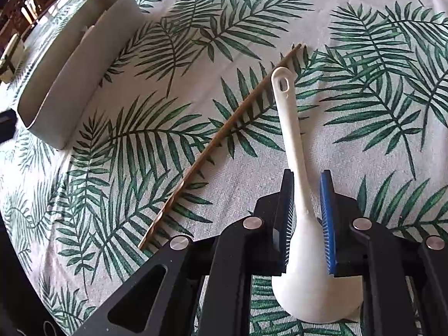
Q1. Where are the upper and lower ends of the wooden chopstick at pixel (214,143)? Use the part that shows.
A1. (300,43) and (139,248)

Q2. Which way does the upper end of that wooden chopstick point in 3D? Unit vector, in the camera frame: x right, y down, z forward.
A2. (0.61, -0.79, 0.04)

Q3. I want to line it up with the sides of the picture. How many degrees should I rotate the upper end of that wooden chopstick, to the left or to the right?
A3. turn it 38 deg to the left

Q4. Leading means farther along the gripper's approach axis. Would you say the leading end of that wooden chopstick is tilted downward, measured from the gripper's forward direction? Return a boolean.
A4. false

